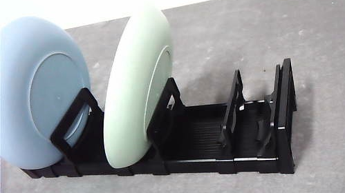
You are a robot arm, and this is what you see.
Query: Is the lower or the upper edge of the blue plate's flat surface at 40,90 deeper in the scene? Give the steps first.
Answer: Normal (right, down, forward): (0.95, 0.14, -0.27)
Result: Lower.
